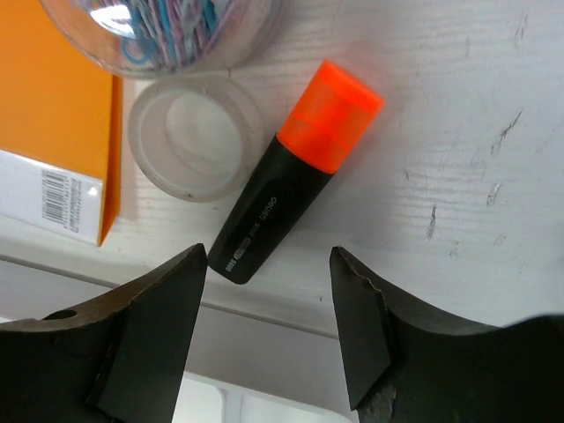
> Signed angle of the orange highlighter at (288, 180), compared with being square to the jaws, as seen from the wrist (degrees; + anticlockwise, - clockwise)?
-31
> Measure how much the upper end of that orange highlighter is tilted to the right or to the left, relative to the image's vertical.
35 degrees to the right.
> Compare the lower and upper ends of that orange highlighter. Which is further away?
The lower end.
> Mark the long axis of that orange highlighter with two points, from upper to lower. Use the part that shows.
(358, 80) and (222, 275)
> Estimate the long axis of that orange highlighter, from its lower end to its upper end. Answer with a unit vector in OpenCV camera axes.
x=0.51, y=-0.71, z=-0.49
